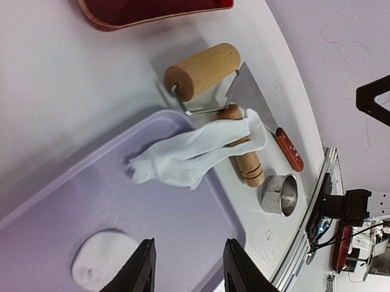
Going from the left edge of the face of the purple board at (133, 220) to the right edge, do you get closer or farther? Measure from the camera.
farther

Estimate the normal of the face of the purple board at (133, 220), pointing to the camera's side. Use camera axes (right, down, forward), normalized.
(0.63, -0.05, -0.78)

